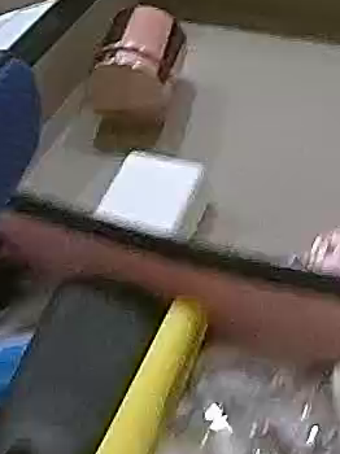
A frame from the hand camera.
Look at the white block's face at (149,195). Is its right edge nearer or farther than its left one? nearer
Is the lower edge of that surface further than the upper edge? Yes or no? no
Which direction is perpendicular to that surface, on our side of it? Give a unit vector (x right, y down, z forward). [-0.17, -0.65, -0.74]
